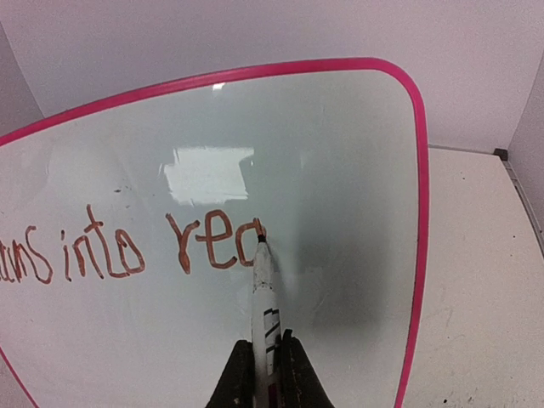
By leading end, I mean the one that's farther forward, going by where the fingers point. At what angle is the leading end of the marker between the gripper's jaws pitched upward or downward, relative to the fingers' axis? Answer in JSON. {"direction": "down", "degrees": 5}
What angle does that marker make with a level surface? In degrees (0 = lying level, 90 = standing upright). 25°
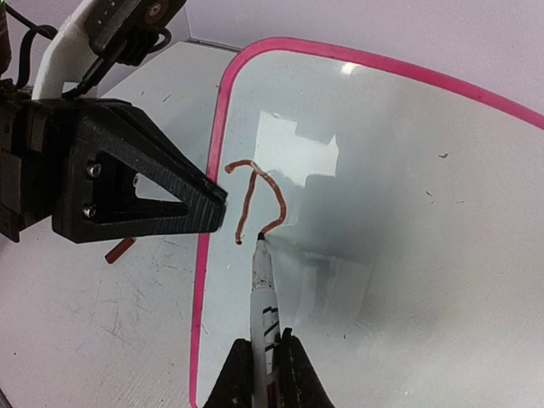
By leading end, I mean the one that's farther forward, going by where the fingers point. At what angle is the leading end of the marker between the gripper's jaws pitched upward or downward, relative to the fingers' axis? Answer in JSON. {"direction": "up", "degrees": 2}
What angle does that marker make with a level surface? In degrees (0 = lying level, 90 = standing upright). 28°
